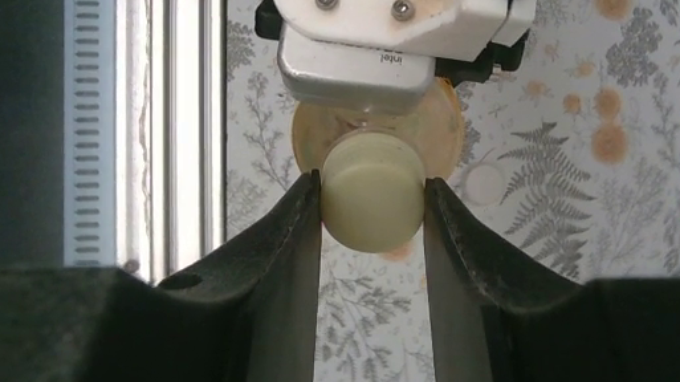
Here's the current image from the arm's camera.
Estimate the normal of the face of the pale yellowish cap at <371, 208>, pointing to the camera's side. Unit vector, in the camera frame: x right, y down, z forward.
x=-0.05, y=0.45, z=-0.89
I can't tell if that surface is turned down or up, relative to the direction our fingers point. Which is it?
up
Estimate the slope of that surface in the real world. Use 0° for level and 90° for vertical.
23°
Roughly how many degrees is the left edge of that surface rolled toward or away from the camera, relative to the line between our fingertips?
1° toward
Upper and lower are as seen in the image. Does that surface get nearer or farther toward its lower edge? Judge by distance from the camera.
farther
